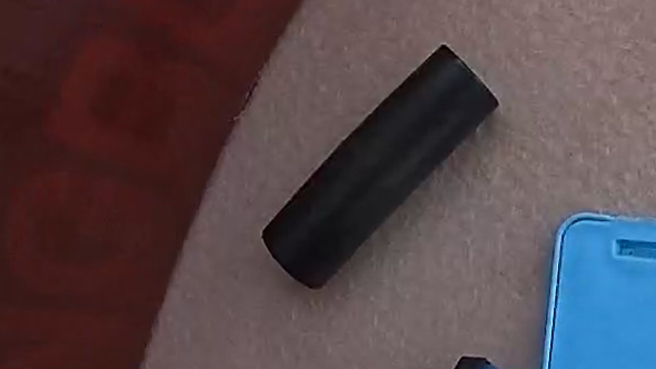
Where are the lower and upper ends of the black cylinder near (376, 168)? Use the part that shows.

(284, 269) and (473, 72)

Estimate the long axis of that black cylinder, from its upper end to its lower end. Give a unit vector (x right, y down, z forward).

x=-0.68, y=0.70, z=0.20

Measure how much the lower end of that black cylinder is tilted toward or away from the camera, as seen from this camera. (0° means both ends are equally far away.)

8° away

